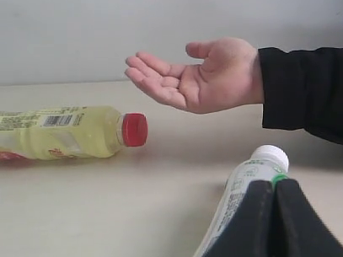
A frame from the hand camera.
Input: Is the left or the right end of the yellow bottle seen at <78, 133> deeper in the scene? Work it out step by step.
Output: Ends: right <146, 129>; left <0, 137>
Axis, left to right (right, down, forward): (0.98, -0.05, -0.17)
Result: Left
